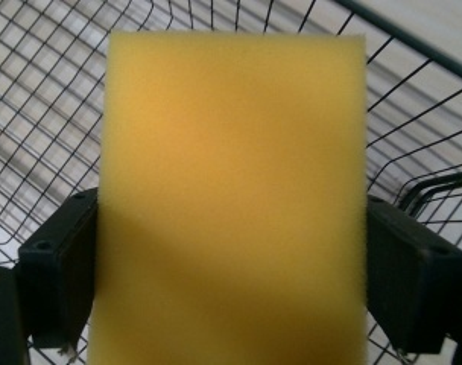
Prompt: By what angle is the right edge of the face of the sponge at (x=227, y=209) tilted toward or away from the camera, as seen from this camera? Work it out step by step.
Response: Normal (right, down, forward): x=0.11, y=-0.05, z=-0.99
Result: away by 5 deg

